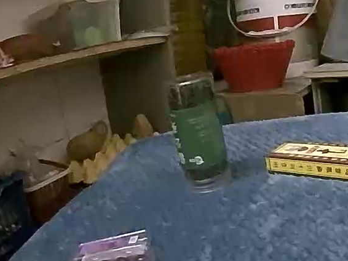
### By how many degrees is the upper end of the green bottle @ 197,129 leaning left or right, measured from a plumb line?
2° left

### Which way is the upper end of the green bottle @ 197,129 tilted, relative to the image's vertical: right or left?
left

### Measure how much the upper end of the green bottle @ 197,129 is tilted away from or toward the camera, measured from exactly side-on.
16° toward the camera

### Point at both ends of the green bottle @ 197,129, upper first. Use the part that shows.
186,75 and 210,183

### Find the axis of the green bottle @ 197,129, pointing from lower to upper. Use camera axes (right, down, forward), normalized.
(-0.24, -0.94, -0.25)

